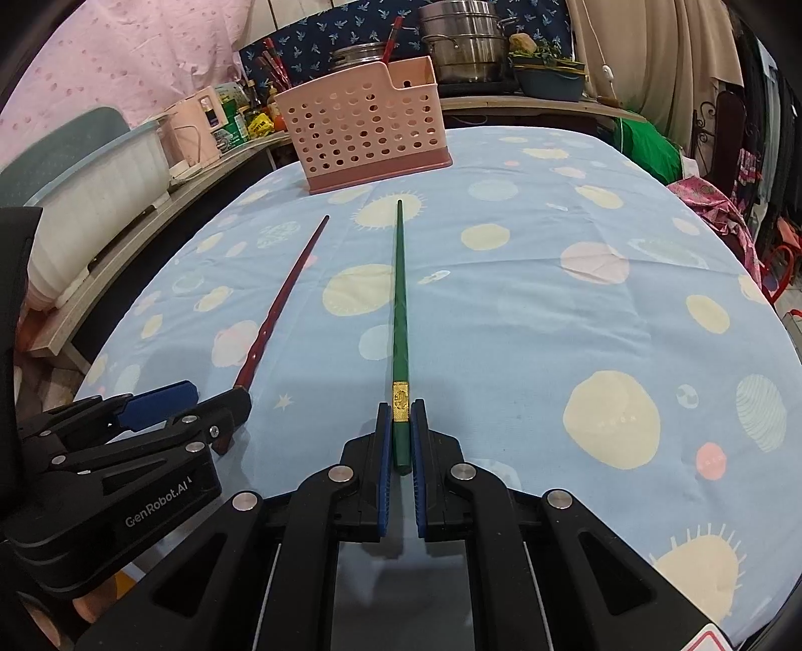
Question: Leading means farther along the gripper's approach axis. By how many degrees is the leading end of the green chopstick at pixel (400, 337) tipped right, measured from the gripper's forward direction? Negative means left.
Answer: -1

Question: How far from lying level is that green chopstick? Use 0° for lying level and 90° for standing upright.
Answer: 2°.

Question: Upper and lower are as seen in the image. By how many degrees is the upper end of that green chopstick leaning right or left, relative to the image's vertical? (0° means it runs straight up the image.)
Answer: 0°.

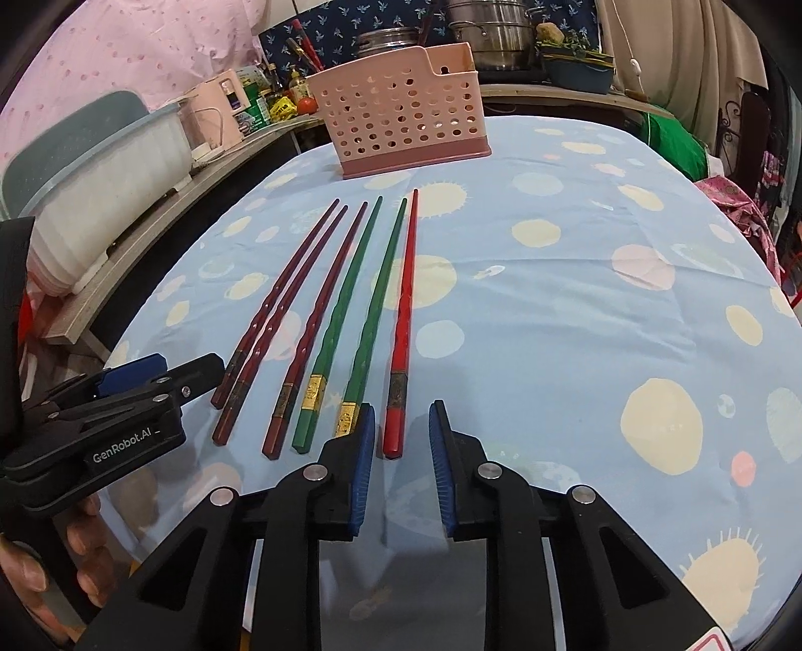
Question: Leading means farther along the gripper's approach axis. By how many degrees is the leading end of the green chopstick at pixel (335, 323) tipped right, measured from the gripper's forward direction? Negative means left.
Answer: 7

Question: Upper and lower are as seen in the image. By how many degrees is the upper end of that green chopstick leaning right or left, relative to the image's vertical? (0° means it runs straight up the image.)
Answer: 18° right.

